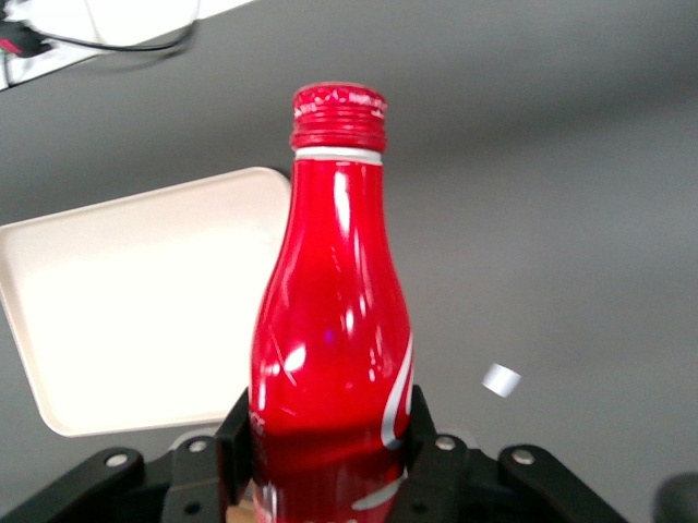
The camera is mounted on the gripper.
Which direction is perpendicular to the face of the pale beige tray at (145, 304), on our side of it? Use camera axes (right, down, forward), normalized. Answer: (-0.16, 0.14, -0.98)
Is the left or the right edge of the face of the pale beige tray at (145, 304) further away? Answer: Left
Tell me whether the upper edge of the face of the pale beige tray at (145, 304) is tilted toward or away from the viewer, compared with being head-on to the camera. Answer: Toward
